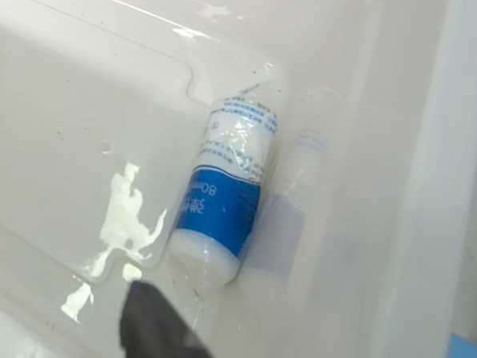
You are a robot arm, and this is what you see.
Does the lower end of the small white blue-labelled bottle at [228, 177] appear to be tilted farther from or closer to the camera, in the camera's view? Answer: closer
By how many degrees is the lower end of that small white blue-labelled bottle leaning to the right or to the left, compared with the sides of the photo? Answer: left by 17 degrees
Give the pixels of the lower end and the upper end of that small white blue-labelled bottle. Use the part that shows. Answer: [195, 284] and [259, 75]
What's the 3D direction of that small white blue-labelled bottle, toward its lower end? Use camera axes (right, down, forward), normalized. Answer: [-0.31, 0.88, -0.35]
